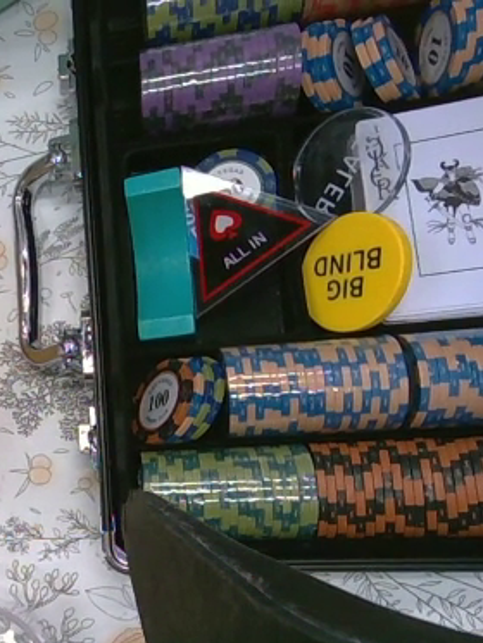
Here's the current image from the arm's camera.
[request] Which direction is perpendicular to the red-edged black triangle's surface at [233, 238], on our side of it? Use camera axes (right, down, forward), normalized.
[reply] x=0.02, y=-0.10, z=-1.00
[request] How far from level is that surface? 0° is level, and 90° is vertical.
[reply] 11 deg.
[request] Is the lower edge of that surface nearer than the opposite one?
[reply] Yes.
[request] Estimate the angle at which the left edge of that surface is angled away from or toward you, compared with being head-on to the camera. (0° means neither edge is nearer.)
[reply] 0 deg.
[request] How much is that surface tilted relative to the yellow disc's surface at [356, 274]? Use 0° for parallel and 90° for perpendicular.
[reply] 43 deg.
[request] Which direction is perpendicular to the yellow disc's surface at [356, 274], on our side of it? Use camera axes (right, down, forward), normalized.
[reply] x=-0.66, y=-0.10, z=-0.74
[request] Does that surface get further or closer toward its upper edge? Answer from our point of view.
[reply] Further.
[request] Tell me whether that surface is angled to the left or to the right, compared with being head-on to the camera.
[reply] Left.
